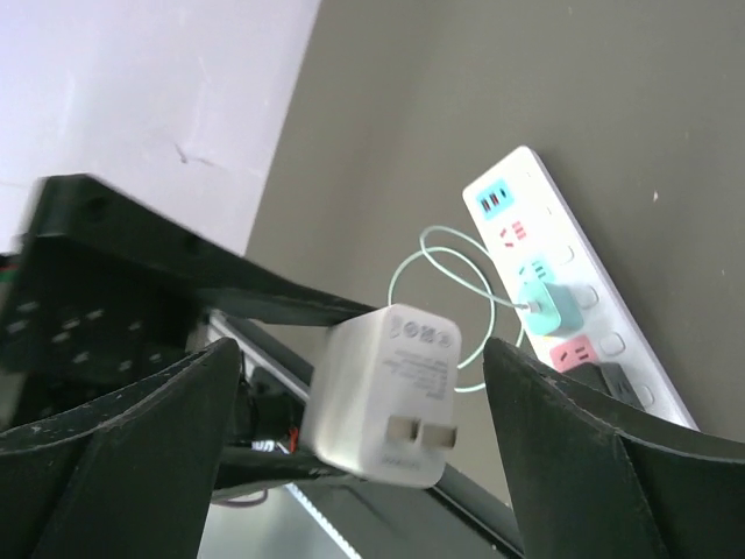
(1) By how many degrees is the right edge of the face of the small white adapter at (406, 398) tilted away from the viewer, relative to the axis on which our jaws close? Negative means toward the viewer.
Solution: 19
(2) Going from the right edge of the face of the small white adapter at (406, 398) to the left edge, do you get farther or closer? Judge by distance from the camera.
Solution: closer
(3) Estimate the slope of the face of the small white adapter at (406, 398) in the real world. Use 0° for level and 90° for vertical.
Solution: 63 degrees
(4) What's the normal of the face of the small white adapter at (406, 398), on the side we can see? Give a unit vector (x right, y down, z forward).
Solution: x=0.35, y=-0.21, z=-0.91
